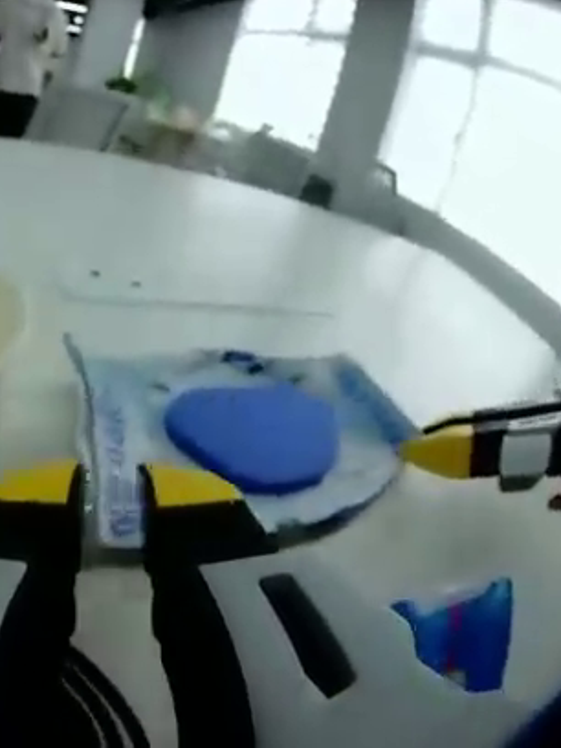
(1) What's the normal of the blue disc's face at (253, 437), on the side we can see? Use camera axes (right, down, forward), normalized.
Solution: x=0.44, y=-0.76, z=-0.48
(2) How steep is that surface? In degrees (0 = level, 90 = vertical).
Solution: 2 deg.
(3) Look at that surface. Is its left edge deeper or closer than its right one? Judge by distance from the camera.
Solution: Closer.
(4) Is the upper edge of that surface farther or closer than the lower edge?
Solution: Farther.
